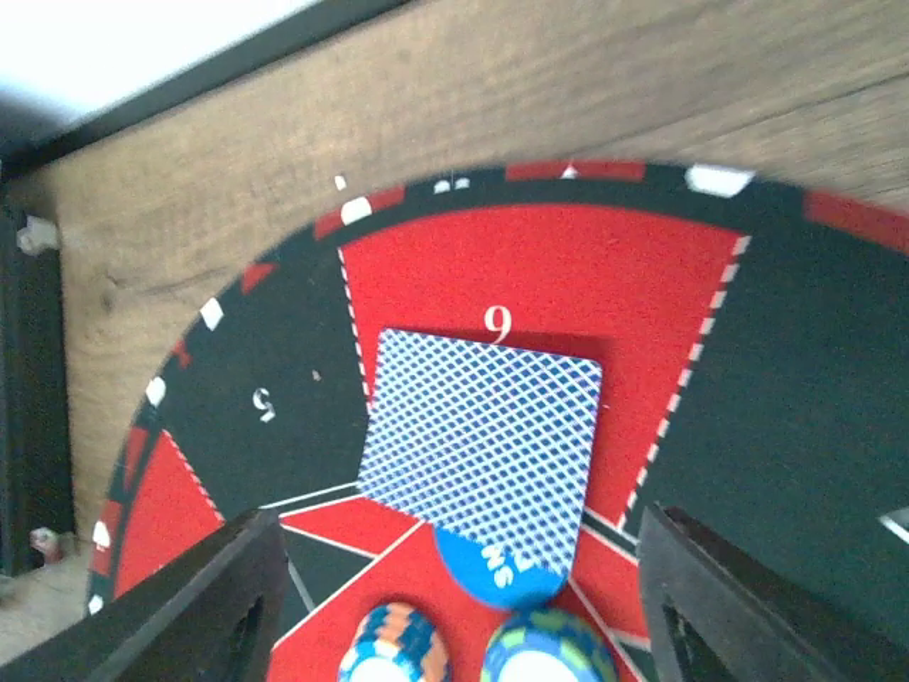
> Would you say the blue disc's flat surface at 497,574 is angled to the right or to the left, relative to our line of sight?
Left.
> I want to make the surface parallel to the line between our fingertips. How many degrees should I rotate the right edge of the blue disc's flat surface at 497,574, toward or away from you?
Turn it 32 deg away from me.
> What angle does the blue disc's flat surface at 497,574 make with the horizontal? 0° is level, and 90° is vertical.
1 deg.
